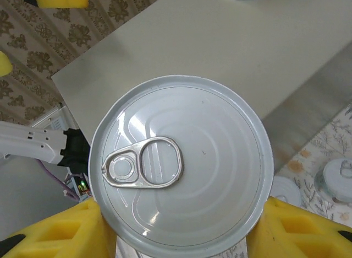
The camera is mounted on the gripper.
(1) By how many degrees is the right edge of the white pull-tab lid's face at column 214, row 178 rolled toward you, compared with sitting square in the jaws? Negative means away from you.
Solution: 4
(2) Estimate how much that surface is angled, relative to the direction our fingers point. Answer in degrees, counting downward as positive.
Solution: -43
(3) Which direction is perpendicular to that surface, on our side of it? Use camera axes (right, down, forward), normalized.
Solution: (-0.08, -0.30, -0.95)
